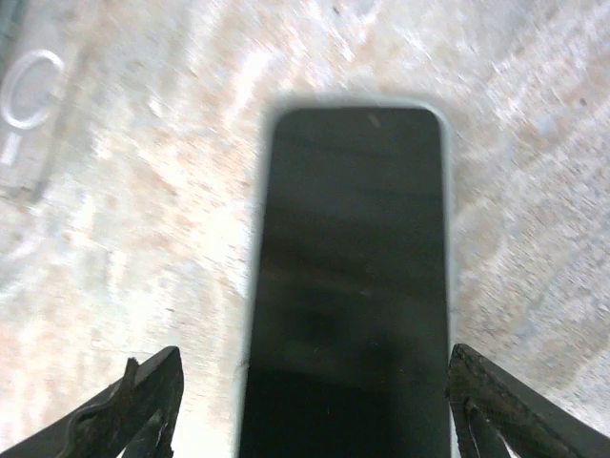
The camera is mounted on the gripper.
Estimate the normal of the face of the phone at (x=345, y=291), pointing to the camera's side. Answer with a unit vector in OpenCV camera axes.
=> x=-0.33, y=-0.20, z=-0.92
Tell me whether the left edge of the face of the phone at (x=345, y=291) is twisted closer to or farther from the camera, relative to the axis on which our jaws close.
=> farther from the camera
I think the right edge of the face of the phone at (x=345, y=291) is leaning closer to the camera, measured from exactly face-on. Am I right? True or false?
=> true
